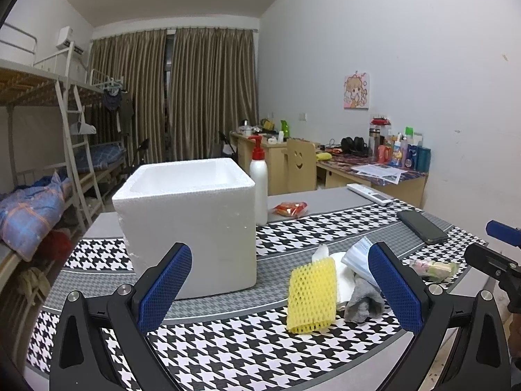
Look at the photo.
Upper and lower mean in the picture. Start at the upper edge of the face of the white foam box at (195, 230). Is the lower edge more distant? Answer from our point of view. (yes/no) Yes.
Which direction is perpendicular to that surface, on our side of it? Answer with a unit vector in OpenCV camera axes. x=0.31, y=0.34, z=-0.89
